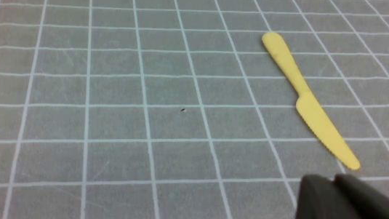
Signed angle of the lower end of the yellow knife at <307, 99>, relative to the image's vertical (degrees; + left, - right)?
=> -30
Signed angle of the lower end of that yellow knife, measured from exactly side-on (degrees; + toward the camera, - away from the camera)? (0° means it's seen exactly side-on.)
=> 37
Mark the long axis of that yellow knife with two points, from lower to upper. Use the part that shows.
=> <349, 172> and <268, 31>
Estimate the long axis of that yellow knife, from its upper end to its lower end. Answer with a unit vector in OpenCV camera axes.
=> x=0.23, y=0.73, z=-0.64
